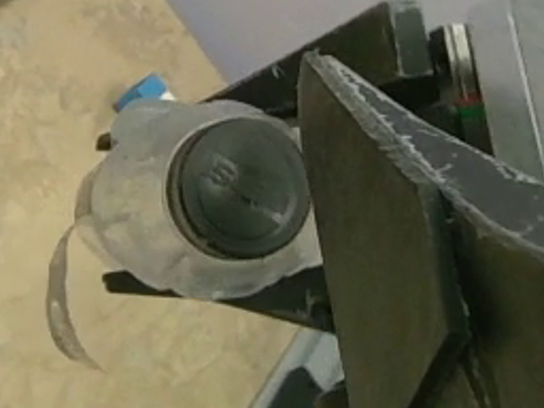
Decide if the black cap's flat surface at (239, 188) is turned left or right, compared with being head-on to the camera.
right
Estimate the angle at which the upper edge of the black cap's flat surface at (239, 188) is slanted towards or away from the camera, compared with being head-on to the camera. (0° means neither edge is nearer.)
0°
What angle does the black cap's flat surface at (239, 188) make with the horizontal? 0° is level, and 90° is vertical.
44°
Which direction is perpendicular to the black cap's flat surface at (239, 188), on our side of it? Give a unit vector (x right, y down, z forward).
[0.19, 0.01, -0.98]
